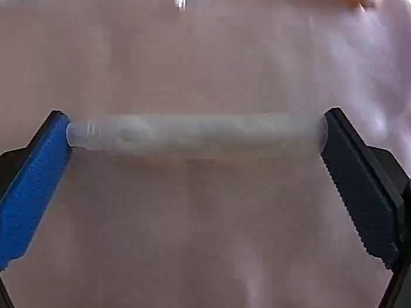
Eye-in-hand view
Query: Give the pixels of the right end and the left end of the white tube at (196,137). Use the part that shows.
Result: (326,133) and (67,130)
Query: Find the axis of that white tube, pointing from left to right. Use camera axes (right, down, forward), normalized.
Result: [1.00, 0.01, 0.02]
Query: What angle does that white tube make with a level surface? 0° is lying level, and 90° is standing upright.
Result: 1 degree
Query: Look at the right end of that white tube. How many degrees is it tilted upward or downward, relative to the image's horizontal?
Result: Down by 1 degree
